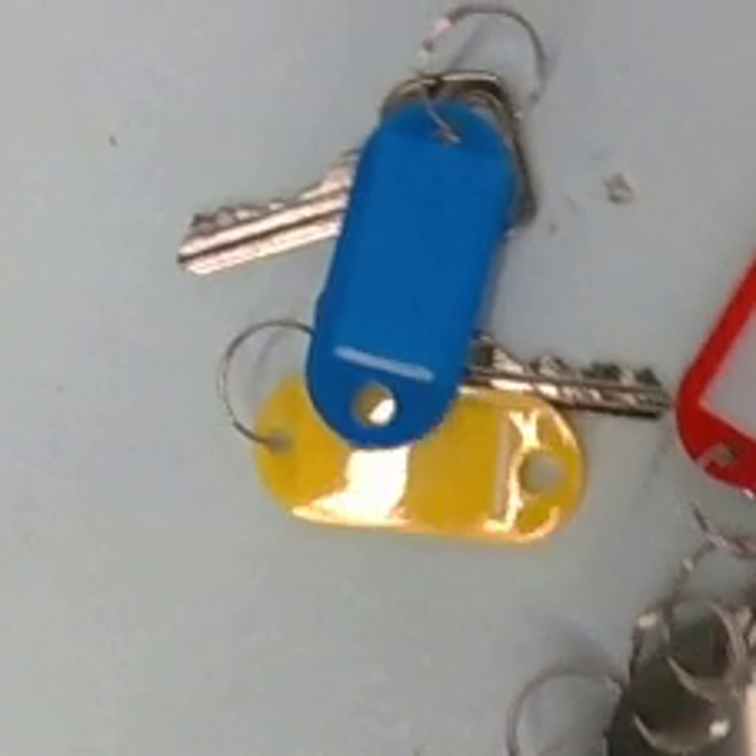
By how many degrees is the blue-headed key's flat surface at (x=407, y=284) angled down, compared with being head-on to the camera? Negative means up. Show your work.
Normal (right, down, forward): x=-0.14, y=-0.16, z=-0.98
Result: -13
